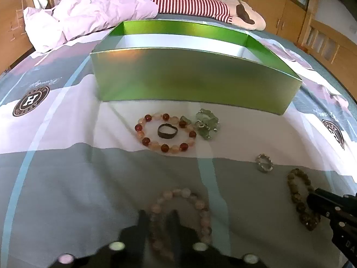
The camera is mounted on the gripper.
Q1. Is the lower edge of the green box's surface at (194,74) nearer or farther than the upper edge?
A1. farther

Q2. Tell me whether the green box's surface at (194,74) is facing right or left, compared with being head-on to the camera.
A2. right

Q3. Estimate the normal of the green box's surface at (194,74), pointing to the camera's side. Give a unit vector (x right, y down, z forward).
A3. x=0.07, y=0.75, z=-0.66

